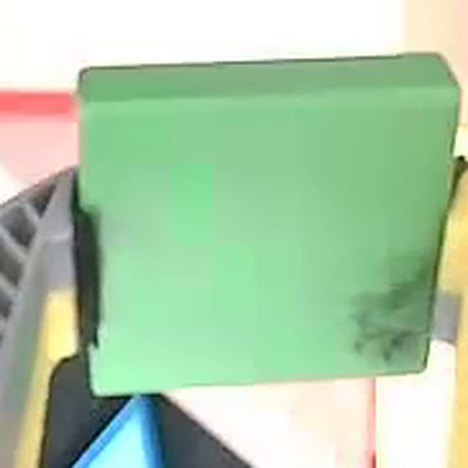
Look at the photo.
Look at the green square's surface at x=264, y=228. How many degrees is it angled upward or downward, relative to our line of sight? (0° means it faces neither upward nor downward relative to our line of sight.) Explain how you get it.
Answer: Normal (right, down, forward): (0.08, 0.61, -0.79)
Result: 37° down
